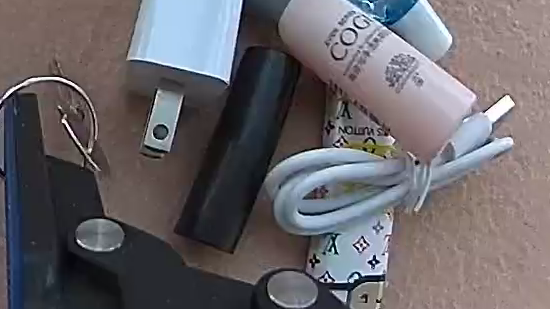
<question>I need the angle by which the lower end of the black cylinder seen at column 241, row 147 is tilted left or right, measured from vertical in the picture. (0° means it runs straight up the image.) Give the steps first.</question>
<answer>Ends: lower column 204, row 245; upper column 274, row 47
Result: left by 19°</answer>
